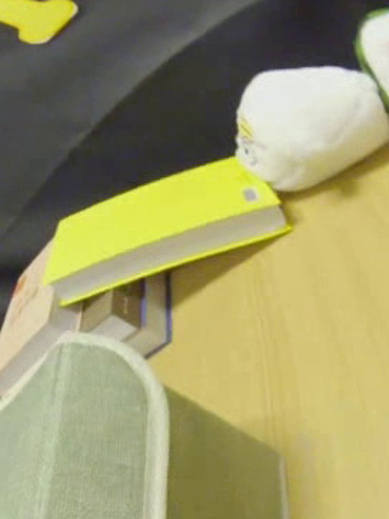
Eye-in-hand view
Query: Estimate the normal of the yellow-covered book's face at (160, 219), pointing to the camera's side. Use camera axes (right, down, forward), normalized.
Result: (-0.38, -0.77, -0.51)
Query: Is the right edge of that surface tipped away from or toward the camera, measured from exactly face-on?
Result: toward
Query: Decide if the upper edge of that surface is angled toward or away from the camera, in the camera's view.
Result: away
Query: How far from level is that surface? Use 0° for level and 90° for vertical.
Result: 24°
